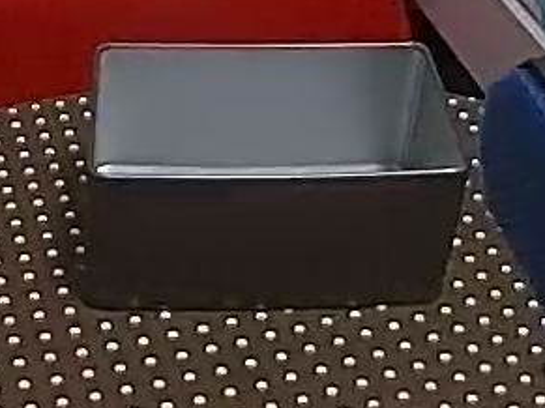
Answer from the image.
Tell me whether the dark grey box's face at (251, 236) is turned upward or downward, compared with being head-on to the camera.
downward
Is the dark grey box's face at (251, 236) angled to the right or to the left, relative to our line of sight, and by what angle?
6° to the right
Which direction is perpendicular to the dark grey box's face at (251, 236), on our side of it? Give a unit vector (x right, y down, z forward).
(0.09, 0.62, -0.78)
